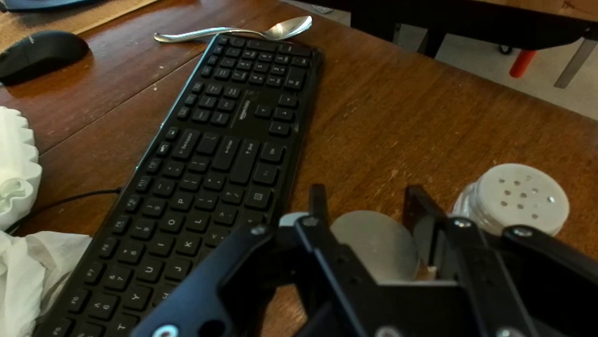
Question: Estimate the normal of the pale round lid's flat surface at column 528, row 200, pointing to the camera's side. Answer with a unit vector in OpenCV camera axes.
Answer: (-0.08, -0.57, -0.82)

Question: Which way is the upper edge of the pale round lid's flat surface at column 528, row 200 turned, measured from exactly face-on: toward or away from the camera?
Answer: Away

